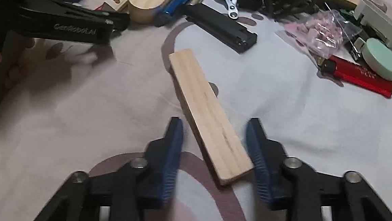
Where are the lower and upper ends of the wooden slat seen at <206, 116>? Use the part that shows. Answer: <238, 180> and <175, 51>
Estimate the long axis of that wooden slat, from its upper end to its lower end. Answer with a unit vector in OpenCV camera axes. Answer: (0.36, 0.79, -0.49)
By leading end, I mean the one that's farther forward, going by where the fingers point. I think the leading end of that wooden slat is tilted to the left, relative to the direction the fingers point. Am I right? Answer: Yes
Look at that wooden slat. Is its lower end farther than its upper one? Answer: No
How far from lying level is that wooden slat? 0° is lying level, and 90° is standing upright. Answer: 3°
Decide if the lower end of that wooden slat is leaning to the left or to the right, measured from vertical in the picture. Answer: To the right
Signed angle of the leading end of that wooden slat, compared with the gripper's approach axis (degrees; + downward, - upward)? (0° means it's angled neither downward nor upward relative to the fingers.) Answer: -34
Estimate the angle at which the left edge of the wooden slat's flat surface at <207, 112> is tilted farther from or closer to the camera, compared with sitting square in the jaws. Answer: 1° closer to the camera
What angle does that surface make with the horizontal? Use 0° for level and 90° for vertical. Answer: 3°
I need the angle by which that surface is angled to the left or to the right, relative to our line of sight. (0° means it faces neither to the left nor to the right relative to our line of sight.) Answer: 1° to the left
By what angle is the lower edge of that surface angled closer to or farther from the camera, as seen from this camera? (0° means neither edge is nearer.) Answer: 31° closer to the camera
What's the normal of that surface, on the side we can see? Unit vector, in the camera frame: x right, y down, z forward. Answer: (-0.05, -0.52, -0.85)
